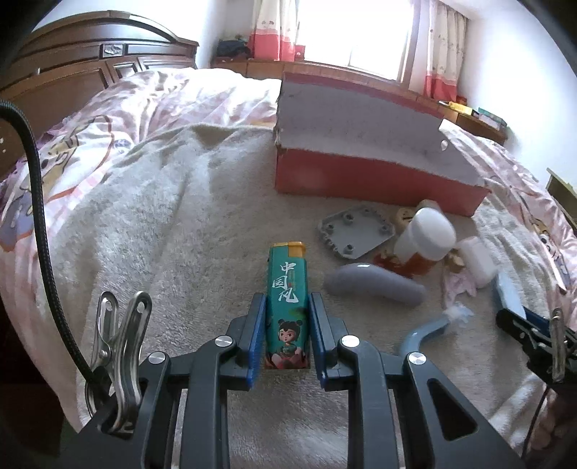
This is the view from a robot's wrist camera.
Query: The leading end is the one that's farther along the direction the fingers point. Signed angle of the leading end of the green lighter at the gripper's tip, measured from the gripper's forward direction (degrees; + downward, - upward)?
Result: -41
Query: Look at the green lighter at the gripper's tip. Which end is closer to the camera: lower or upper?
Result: Lower
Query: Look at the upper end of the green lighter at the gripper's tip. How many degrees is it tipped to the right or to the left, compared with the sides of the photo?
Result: 1 degree left
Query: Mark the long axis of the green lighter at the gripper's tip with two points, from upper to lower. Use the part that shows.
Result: (285,241) and (289,368)
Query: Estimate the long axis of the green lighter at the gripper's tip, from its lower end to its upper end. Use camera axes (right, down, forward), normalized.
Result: [-0.03, -0.81, 0.59]
